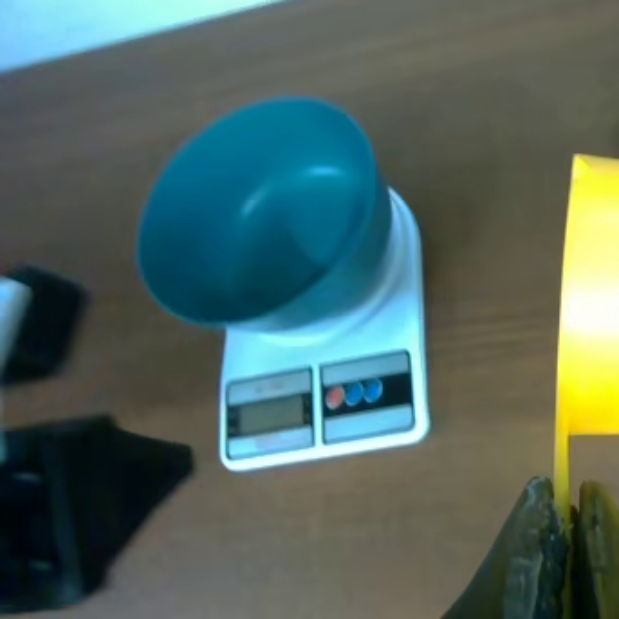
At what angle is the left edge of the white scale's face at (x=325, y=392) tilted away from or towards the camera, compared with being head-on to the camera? away by 31 degrees
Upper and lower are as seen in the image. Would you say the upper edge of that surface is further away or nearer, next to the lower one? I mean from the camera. further away
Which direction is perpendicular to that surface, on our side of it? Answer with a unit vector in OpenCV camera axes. [-0.53, -0.25, -0.81]
